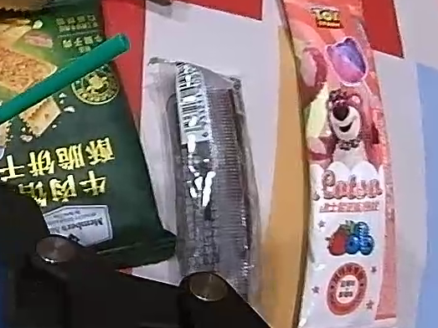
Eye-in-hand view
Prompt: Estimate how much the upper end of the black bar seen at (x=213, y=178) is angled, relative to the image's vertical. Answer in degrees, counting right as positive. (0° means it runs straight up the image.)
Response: -5

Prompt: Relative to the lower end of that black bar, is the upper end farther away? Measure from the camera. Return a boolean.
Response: True

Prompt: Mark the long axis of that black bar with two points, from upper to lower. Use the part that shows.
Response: (x=197, y=56) and (x=218, y=300)

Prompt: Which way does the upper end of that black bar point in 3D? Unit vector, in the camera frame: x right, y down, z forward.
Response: x=-0.14, y=-0.95, z=0.28

